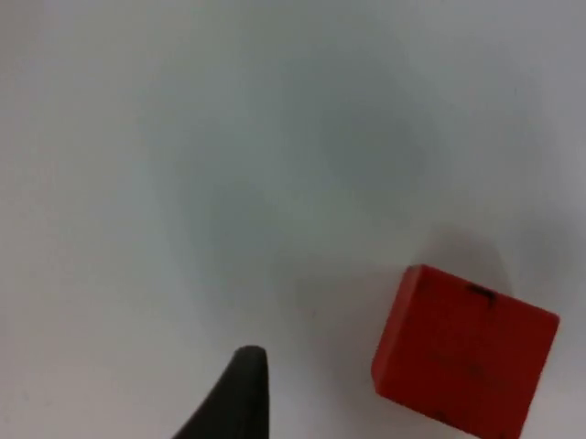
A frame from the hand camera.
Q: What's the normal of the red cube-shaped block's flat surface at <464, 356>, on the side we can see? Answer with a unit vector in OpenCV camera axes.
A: [-0.15, -0.15, -0.98]
